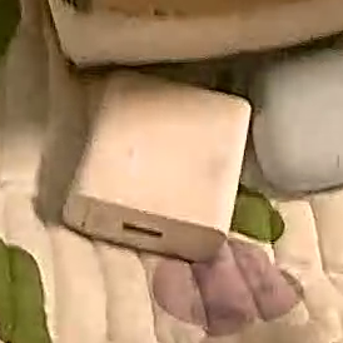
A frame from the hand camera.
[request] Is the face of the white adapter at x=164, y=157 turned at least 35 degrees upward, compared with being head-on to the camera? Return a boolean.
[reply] false
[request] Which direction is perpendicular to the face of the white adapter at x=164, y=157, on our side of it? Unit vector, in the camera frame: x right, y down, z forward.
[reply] x=0.16, y=-0.42, z=-0.89
